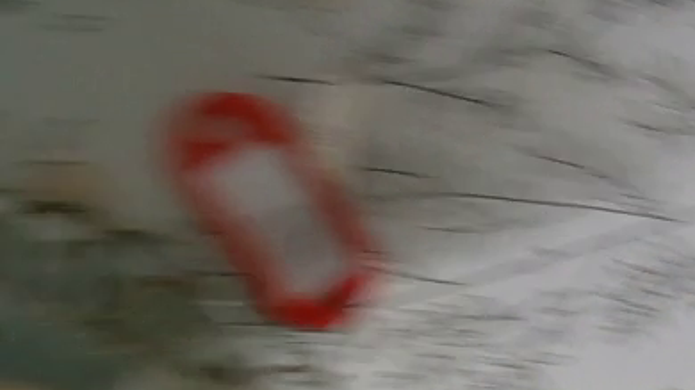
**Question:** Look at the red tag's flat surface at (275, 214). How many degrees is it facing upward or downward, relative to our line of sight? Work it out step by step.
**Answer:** Normal (right, down, forward): [0.11, -0.08, -0.99]
Result: 3 deg upward

